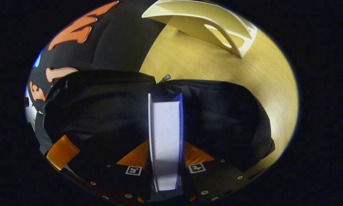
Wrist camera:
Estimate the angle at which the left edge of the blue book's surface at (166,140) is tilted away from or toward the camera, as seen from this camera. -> 0°
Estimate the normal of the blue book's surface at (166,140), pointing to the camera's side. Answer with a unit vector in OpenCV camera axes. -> [0.05, -0.21, -0.98]
